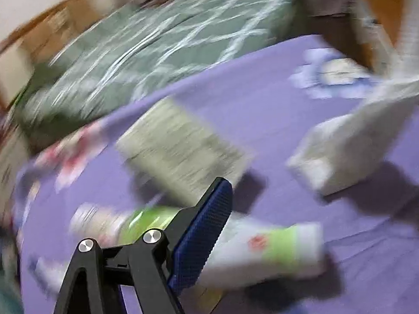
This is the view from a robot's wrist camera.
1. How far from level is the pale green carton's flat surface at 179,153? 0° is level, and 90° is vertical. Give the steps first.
Normal (right, down, forward): [0.03, -0.49, -0.87]
Up: [-0.33, -0.67, -0.66]
Result: 26 degrees
